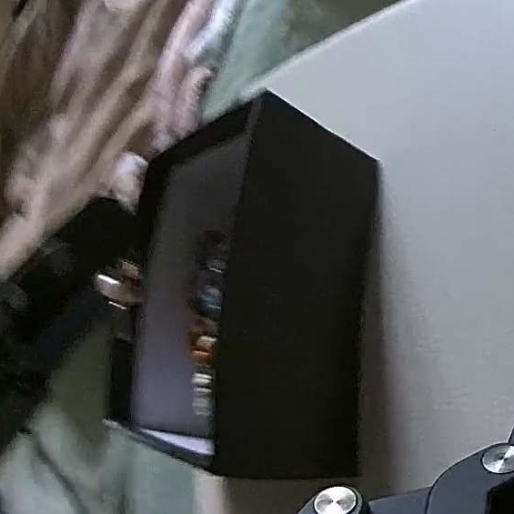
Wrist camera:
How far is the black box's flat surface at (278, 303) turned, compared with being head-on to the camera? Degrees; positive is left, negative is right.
-36
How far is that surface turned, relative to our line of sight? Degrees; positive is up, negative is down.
3
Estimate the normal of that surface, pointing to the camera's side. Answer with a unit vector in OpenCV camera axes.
(0.56, -0.09, -0.83)
